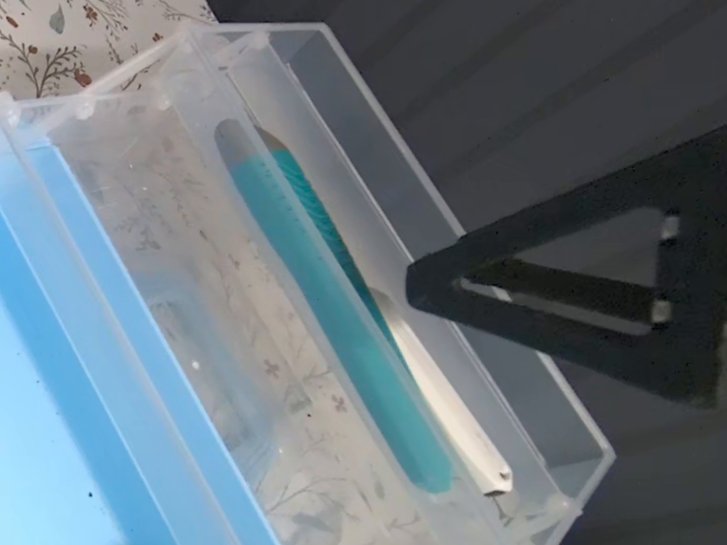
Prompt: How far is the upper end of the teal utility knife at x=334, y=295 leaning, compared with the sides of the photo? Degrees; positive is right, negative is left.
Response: -29

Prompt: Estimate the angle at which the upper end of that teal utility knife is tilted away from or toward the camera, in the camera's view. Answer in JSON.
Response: {"direction": "toward", "degrees": 2}

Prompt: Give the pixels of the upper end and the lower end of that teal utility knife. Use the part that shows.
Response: x=234, y=114 and x=442, y=492

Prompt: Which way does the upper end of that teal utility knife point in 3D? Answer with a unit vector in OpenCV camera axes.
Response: x=-0.47, y=-0.88, z=-0.03

